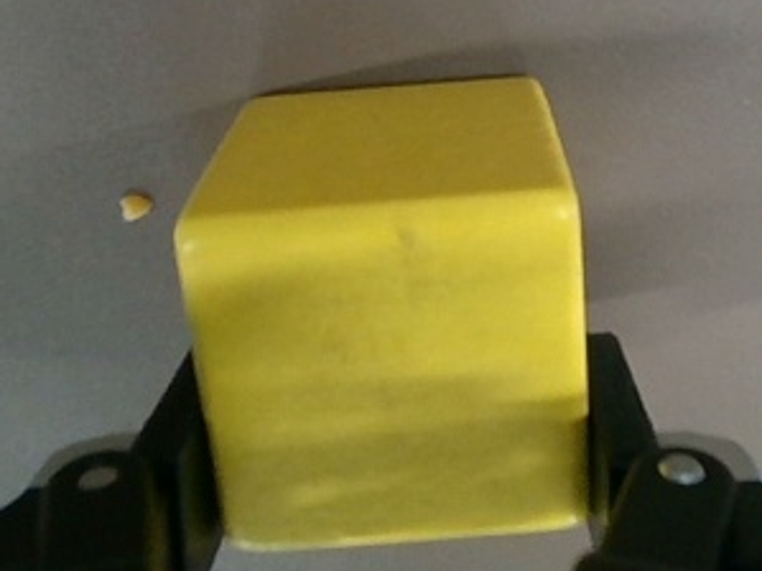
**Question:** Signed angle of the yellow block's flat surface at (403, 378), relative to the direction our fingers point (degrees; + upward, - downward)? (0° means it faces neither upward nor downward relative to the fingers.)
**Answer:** -6

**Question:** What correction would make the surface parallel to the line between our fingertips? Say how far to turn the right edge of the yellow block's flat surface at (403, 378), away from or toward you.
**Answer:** Turn it toward me by 2°

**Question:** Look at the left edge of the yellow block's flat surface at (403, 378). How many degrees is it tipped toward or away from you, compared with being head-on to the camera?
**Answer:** Away from me by 2°

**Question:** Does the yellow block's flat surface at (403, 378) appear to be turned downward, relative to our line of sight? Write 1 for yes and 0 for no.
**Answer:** 1

